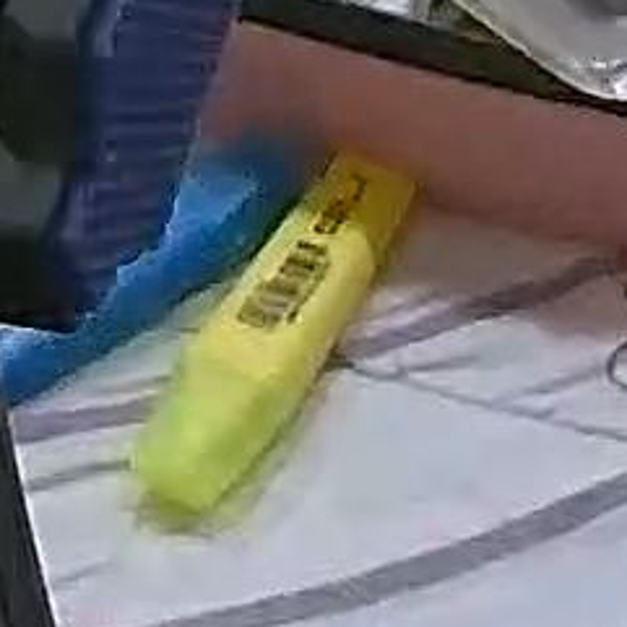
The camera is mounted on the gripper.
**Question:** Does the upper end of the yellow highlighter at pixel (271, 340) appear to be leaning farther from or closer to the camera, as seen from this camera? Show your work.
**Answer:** Ends: upper (385, 165); lower (155, 510)
Axis, lower to upper (right, down, forward): [0.45, -0.74, 0.49]
Result: Farther

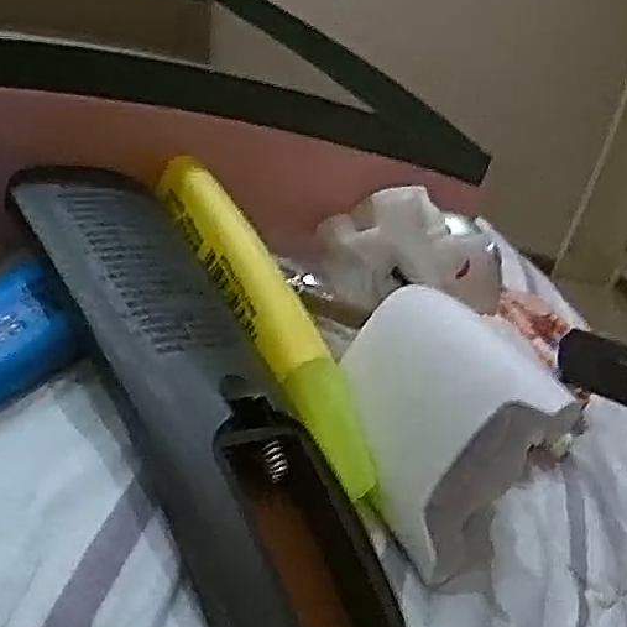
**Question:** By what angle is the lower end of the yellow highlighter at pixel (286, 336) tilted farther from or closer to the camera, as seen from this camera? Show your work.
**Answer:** Ends: lower (382, 522); upper (168, 162)
Axis, upper to lower (right, down, forward): [0.49, 0.73, -0.47]
Result: Closer by 30 degrees

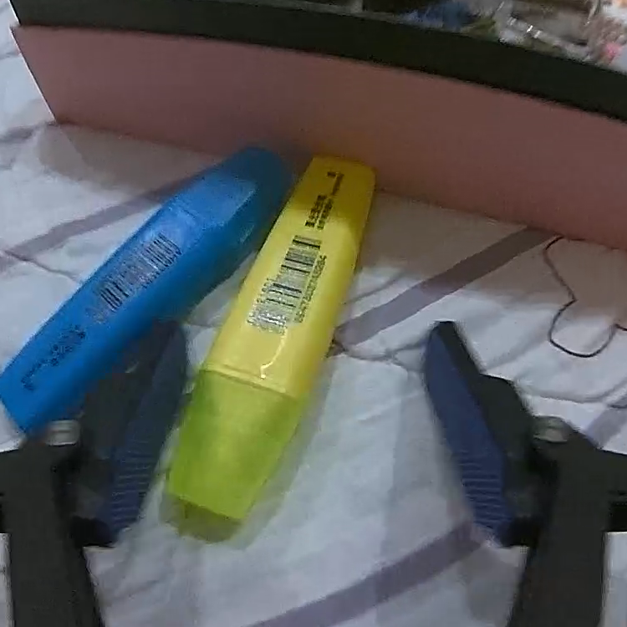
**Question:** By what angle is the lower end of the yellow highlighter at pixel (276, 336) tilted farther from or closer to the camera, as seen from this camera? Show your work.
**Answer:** Ends: lower (198, 509); upper (352, 160)
Axis, upper to lower (right, down, forward): [-0.34, 0.85, -0.41]
Result: Closer by 23 degrees

